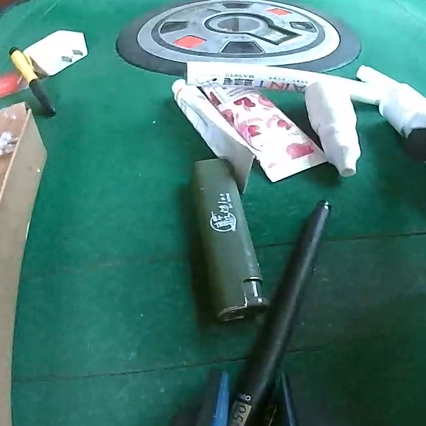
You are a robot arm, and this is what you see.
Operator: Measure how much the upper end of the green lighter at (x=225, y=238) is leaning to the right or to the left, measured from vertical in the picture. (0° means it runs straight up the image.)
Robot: To the left by 12 degrees.
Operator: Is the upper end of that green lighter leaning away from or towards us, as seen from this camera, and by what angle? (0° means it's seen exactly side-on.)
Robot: Away from us by 34 degrees.
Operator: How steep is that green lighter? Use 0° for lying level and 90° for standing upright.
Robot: 2 degrees.
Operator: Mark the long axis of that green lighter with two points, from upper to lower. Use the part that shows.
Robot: (x=209, y=159) and (x=243, y=317)
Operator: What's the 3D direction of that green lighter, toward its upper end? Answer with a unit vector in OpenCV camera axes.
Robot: [-0.16, -0.79, 0.59]
